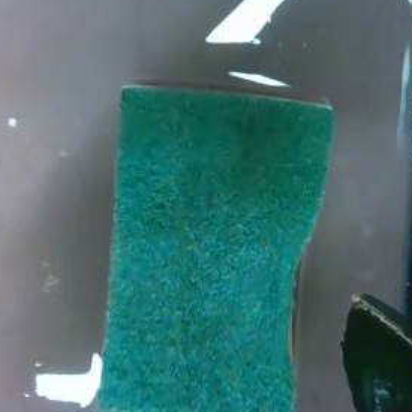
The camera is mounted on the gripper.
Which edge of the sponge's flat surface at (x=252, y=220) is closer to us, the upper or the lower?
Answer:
upper
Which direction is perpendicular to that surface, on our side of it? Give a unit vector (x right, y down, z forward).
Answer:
(-0.01, 0.25, -0.97)
